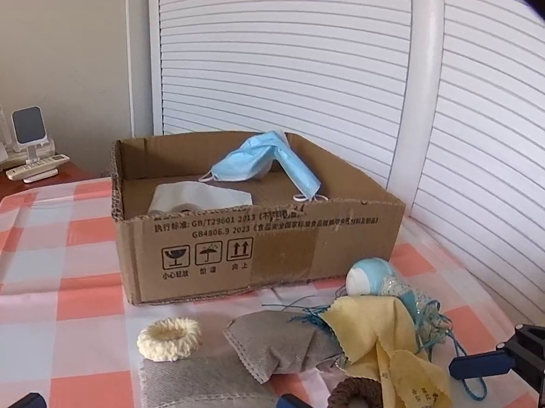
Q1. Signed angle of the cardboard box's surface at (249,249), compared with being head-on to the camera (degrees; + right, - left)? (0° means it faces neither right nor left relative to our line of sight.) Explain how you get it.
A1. Normal (right, down, forward): [0.40, 0.43, -0.81]
Result: 24

